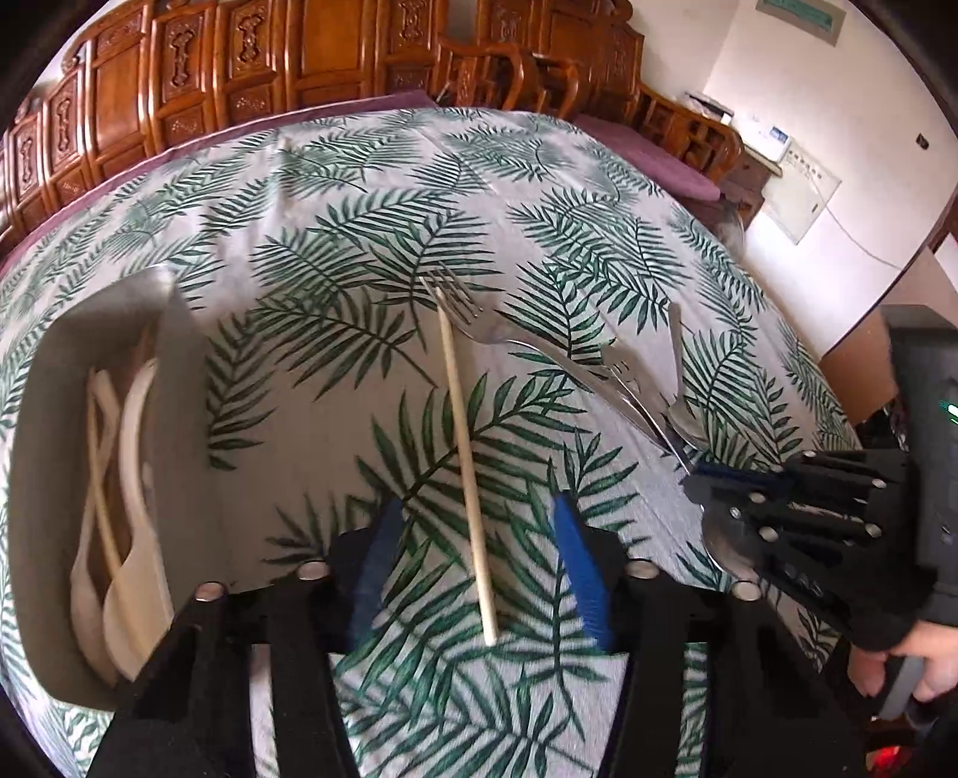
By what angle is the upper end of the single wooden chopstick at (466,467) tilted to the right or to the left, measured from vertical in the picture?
8° to the left

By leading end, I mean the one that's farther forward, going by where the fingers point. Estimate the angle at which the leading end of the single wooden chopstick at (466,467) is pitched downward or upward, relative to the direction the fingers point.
45° upward

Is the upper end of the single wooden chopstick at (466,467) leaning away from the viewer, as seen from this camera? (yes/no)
yes

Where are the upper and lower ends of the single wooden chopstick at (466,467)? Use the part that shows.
(442,288) and (494,645)

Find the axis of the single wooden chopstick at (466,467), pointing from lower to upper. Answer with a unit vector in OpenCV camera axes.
[-0.15, -0.83, 0.53]

